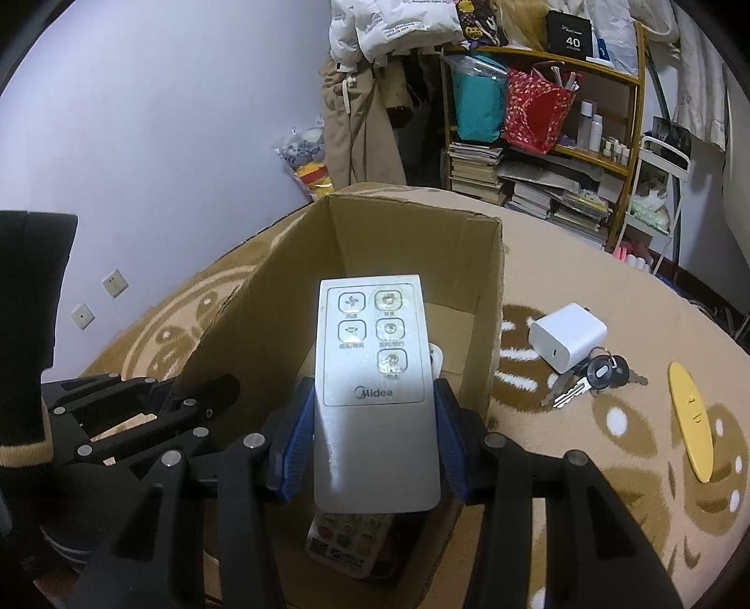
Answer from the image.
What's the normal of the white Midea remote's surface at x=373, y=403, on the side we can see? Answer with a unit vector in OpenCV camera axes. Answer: x=-0.09, y=-0.50, z=-0.86
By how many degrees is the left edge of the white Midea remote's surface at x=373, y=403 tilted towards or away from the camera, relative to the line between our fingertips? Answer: Away by 6°.
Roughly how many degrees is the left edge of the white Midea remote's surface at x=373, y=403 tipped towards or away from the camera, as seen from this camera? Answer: Away by 5°.
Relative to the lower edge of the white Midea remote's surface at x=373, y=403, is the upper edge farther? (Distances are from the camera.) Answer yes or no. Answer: Yes.
